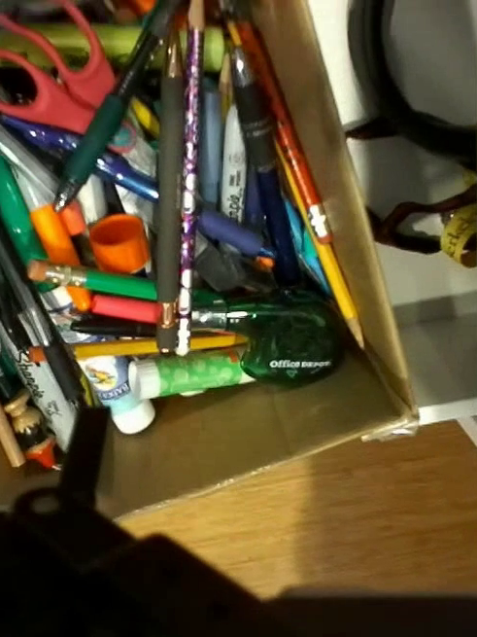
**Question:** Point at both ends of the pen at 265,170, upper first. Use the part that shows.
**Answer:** 235,46 and 292,285

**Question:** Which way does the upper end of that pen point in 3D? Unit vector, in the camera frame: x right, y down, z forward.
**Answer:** [-0.24, -0.77, -0.59]

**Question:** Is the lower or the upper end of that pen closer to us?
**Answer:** upper

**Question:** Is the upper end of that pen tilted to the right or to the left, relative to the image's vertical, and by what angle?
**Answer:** 13° left

